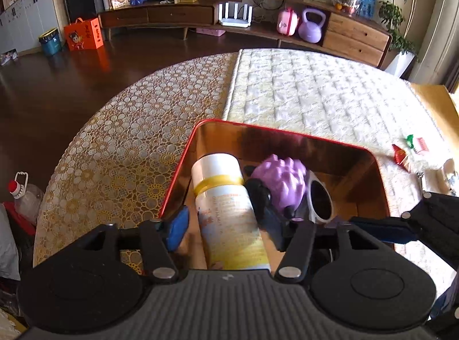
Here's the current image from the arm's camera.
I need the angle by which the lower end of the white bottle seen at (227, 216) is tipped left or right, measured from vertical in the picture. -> right by 16 degrees
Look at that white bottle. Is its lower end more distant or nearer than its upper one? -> nearer
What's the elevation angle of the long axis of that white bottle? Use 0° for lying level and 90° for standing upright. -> 5 degrees
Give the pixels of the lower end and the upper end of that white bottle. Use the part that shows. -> (245, 278) and (210, 154)
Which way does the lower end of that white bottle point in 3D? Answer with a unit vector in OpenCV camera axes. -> (0.24, 0.75, -0.61)
